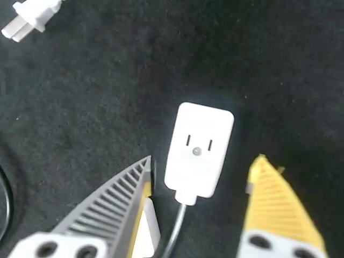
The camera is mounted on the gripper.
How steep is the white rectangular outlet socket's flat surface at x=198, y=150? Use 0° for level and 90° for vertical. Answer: 2°
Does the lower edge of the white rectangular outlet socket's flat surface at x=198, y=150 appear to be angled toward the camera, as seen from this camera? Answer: No
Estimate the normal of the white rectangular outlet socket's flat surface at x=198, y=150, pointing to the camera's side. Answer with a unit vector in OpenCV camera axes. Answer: [-0.14, 0.08, -0.99]
